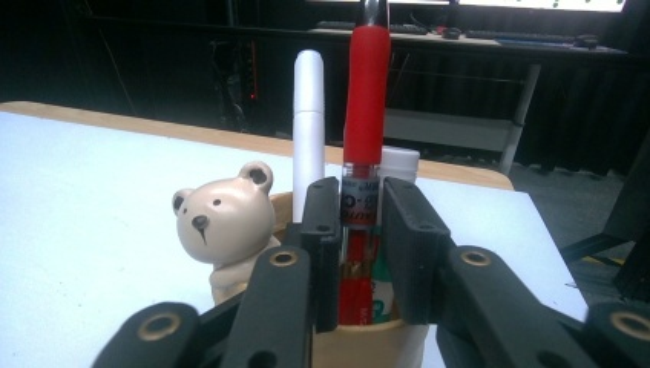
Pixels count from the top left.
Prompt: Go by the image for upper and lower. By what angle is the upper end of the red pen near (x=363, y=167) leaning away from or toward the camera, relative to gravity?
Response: 23° away from the camera

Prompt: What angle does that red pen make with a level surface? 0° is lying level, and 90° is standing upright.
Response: 67°

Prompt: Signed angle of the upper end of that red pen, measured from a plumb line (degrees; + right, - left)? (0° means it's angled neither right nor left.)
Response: -3

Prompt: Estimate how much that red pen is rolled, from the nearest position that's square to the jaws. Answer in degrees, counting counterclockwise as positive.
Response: -3

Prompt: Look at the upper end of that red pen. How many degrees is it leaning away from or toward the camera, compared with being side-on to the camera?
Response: 2° toward the camera

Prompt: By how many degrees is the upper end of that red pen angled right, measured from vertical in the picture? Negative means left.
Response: 3

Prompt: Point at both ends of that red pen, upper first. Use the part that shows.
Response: (x=372, y=0) and (x=354, y=325)

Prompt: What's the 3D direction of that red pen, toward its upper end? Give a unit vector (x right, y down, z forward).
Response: x=0.05, y=-1.00, z=-0.08

